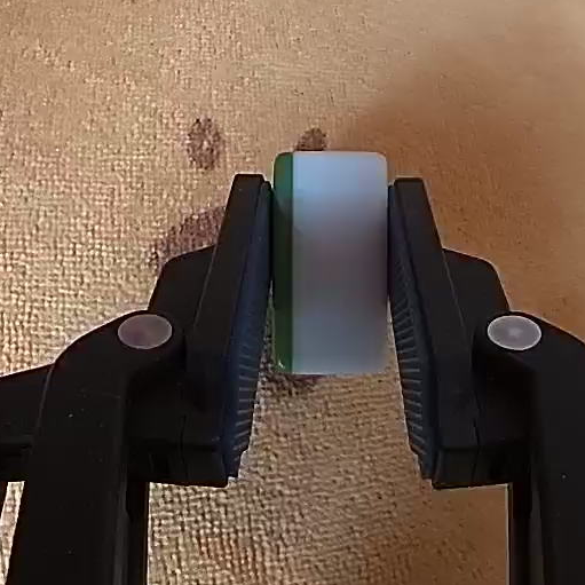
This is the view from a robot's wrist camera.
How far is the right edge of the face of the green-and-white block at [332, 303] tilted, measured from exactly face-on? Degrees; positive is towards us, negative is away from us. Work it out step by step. Normal (right, down, forward): (0.00, 0.39, -0.92)
Result: -3
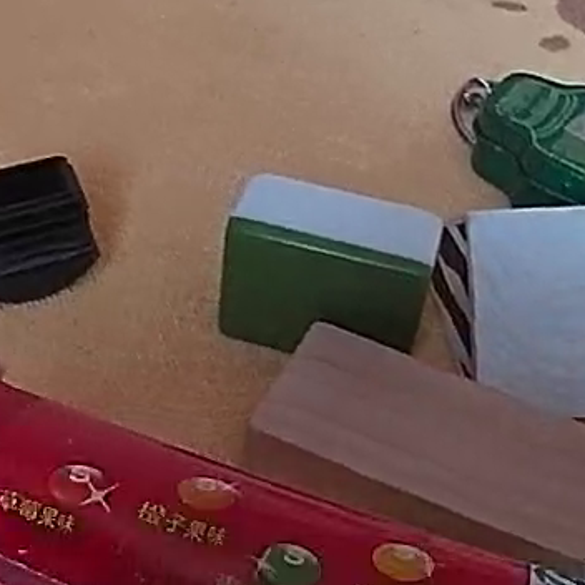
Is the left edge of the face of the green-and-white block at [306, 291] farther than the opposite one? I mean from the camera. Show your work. Normal (right, down, forward): (-0.24, 0.59, -0.77)
Result: Yes
